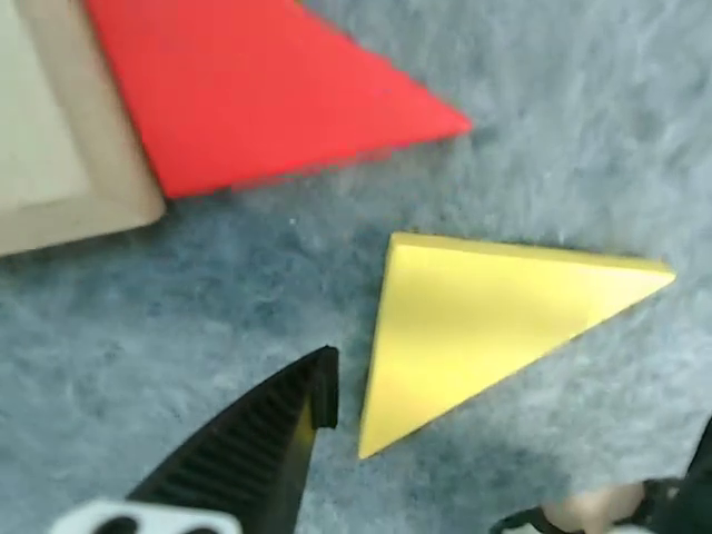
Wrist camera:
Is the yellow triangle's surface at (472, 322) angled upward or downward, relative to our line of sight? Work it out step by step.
Normal (right, down, forward): x=-0.03, y=0.43, z=-0.90
Result: down

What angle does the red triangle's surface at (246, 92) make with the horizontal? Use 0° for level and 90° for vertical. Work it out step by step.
Normal (right, down, forward): x=-0.06, y=0.38, z=-0.92
Up: x=-0.03, y=0.42, z=-0.91
Result: 3 degrees

